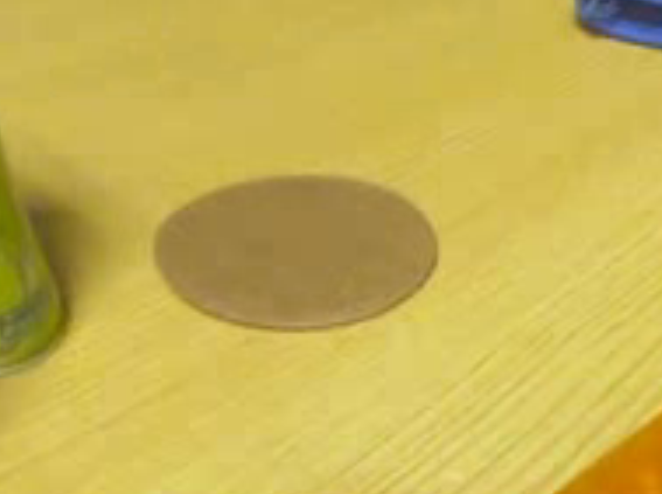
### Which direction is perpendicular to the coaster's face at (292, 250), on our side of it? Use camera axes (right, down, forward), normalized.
[-0.11, -0.83, -0.55]

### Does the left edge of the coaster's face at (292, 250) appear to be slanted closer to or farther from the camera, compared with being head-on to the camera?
farther from the camera

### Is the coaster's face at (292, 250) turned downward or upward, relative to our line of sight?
upward

